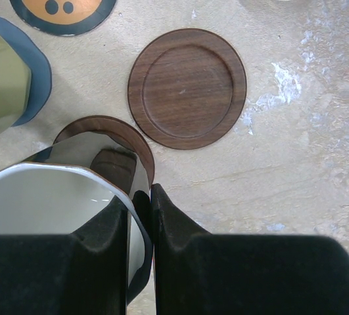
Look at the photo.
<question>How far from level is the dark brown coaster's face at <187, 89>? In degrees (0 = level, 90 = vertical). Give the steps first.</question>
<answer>Normal (right, down, forward): x=0.06, y=0.30, z=-0.95
Up: x=0.06, y=0.30, z=-0.95
Result: 0 degrees</answer>
